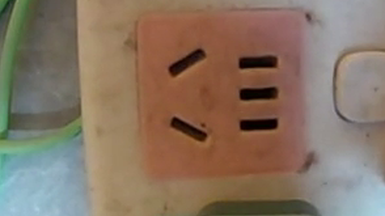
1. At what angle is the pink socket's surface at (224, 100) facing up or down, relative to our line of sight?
down by 11°
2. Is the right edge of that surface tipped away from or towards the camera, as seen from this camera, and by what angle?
away from the camera by 8°
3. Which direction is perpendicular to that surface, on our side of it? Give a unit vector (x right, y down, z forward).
[0.08, 0.20, -0.98]
